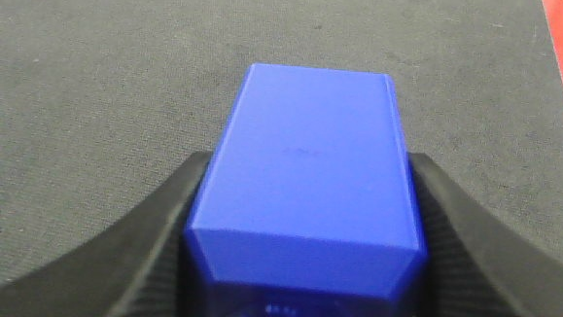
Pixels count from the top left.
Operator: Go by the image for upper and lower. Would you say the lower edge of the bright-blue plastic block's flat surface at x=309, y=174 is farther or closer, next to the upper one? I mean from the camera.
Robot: closer
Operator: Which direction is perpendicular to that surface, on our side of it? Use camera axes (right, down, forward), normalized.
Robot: x=0.01, y=-0.80, z=-0.60
